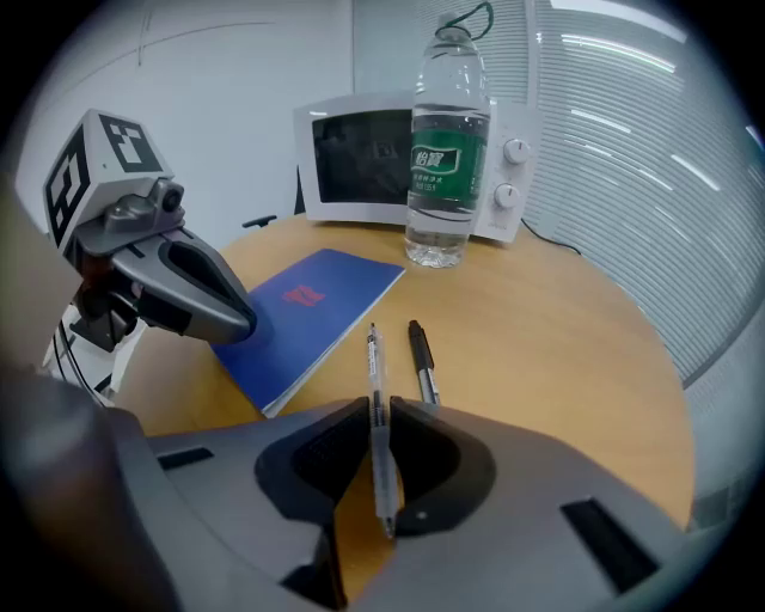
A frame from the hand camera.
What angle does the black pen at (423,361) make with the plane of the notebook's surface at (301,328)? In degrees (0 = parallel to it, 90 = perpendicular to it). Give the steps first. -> Ends: lower (432,405); upper (413,320)
Axis, upper to lower (right, down, forward): x=0.07, y=0.70, z=-0.71
Other normal: x=-0.01, y=-0.75, z=-0.66
Result: 3°
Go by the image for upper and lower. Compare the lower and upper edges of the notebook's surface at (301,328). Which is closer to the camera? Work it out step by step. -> Normal (right, down, forward): x=-0.01, y=-0.75, z=-0.66
Result: the lower edge
